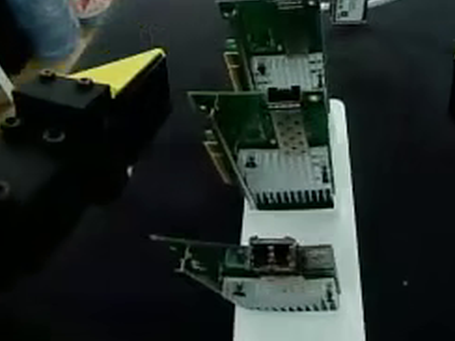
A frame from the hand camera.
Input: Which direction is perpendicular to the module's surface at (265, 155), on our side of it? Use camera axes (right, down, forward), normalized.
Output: x=-0.14, y=0.84, z=-0.52
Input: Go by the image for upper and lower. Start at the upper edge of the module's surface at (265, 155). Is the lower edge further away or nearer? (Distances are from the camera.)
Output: Further away.
